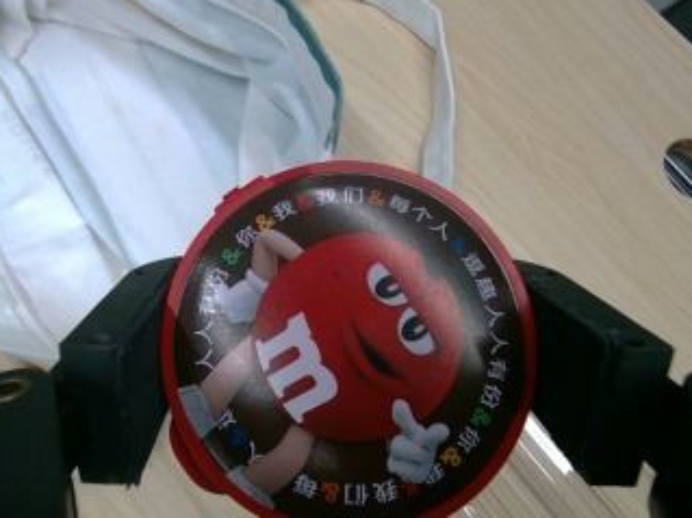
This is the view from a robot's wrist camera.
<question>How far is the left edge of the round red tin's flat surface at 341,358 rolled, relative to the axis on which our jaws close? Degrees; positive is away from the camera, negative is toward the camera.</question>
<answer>0</answer>
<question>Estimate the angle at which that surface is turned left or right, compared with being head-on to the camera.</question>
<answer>5 degrees right</answer>
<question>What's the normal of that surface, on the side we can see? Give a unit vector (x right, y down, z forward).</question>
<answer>[0.10, -0.08, -0.99]</answer>
